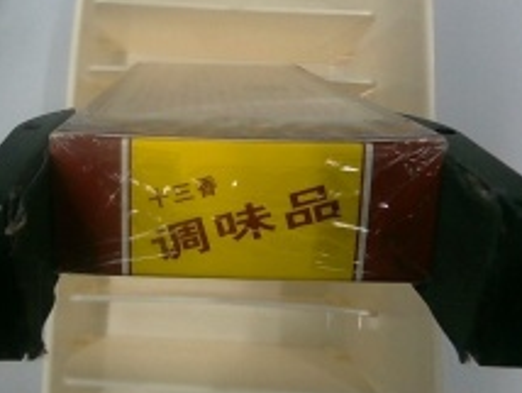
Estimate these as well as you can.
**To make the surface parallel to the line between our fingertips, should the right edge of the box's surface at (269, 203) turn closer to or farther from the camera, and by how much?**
0 deg

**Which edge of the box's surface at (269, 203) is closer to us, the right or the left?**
left

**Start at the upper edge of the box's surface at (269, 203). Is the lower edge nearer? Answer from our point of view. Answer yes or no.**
no

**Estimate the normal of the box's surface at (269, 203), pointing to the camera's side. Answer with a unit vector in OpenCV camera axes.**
(0.15, 0.35, -0.92)

